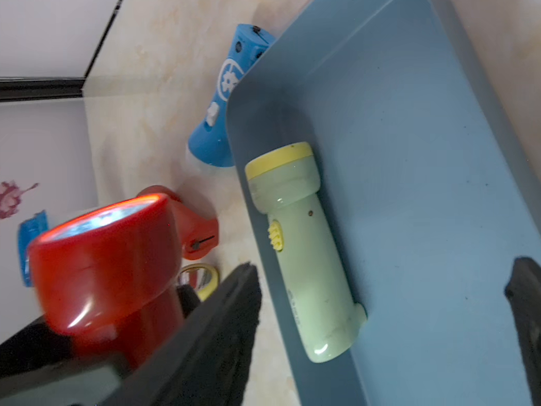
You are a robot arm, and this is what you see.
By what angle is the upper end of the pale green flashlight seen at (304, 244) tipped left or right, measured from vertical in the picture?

left by 18 degrees

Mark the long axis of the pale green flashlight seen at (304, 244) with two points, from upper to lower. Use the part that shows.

(274, 149) and (340, 355)

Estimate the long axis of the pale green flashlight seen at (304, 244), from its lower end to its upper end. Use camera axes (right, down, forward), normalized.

(-0.35, -0.94, 0.02)

